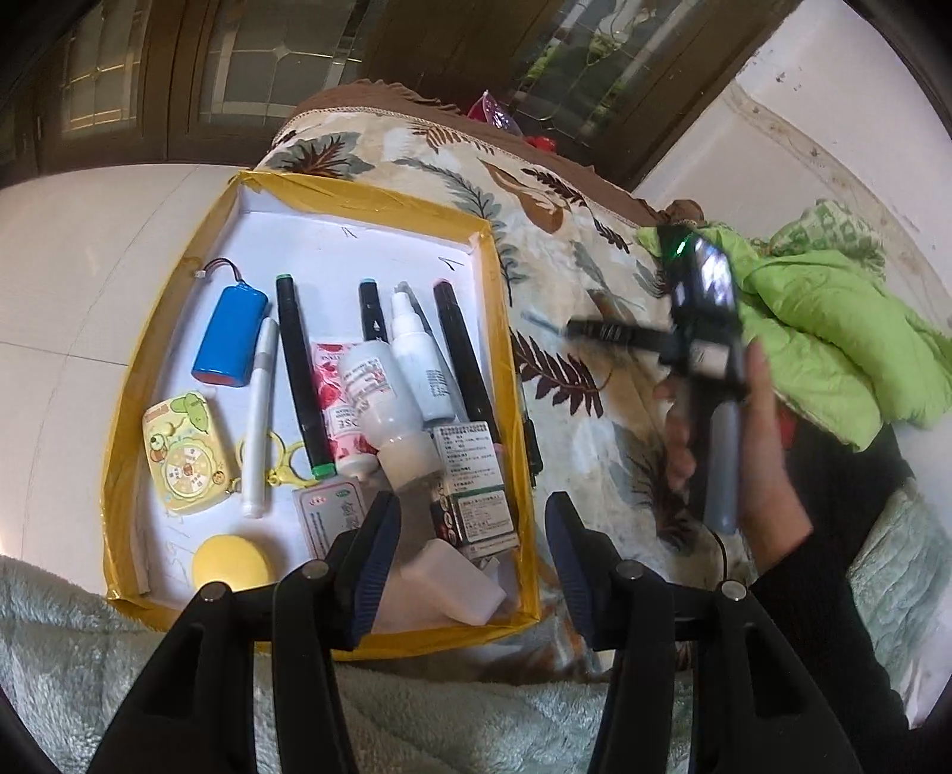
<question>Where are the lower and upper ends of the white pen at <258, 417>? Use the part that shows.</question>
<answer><254, 518> and <272, 317></answer>
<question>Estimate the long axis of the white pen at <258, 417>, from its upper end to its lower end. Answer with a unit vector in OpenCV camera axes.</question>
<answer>x=0.17, y=0.87, z=-0.47</answer>
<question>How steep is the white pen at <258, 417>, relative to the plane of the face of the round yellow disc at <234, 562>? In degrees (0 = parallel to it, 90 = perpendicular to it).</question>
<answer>1°.</answer>
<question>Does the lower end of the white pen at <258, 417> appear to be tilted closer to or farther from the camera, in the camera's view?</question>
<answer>Closer.</answer>
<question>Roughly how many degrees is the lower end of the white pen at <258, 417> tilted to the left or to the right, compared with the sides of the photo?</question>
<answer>Left by 5°.</answer>
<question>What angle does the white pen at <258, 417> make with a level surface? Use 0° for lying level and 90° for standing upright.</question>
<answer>3°.</answer>
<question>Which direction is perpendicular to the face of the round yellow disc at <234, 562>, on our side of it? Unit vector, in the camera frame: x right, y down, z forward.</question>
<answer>x=0.41, y=-0.51, z=-0.75</answer>
